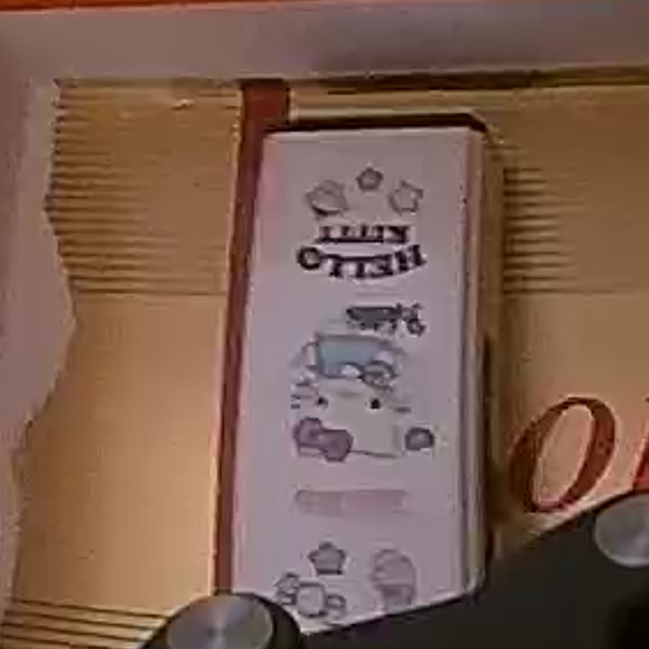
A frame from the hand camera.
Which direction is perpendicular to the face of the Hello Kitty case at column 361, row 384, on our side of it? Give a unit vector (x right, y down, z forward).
(-0.31, -0.31, -0.90)
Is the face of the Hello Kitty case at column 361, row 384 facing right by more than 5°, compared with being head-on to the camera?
no
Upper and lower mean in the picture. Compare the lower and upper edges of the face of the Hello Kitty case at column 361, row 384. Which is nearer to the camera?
the lower edge
